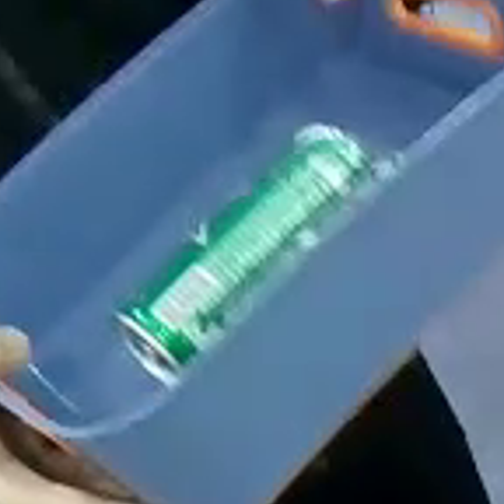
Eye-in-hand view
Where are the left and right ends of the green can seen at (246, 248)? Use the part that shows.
(135, 357) and (361, 143)
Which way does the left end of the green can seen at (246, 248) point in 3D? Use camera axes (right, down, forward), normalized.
x=-0.70, y=0.68, z=-0.24
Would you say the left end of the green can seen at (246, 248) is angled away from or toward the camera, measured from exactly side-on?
toward
